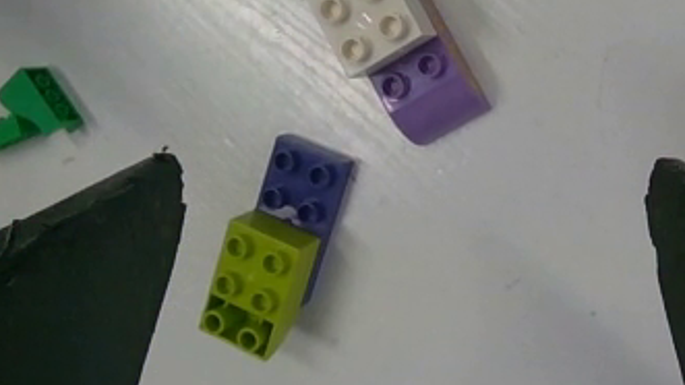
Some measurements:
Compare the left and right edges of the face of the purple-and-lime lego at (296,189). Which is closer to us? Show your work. Normal (right, down, forward): (-0.32, 0.10, -0.94)
Result: right
